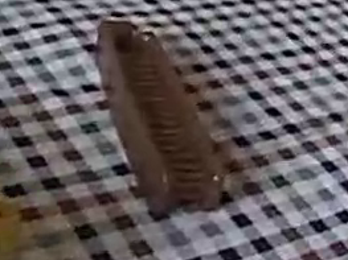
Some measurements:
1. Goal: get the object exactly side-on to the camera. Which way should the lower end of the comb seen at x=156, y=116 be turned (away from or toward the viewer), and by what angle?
Turn it away from the viewer by 48°.
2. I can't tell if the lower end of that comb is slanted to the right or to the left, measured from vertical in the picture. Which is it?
Right.
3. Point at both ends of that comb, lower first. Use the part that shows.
x=197, y=218 and x=110, y=16
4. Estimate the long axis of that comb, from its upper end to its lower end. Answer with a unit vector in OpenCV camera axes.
(0.30, 0.63, -0.71)
